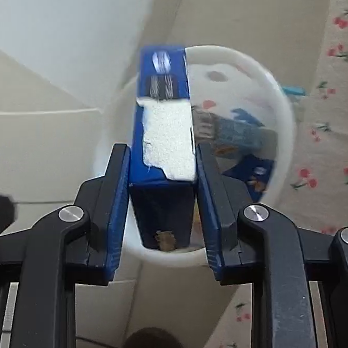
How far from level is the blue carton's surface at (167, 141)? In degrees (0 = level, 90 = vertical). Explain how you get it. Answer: Normal (right, down, forward): (-0.01, -0.53, -0.85)
Up: (-0.45, -0.16, -0.88)
Result: 33 degrees
